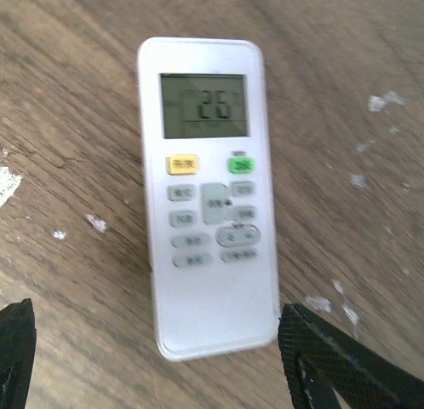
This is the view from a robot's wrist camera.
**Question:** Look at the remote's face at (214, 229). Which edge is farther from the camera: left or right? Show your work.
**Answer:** Normal (right, down, forward): x=0.36, y=-0.02, z=-0.93
Result: Right.

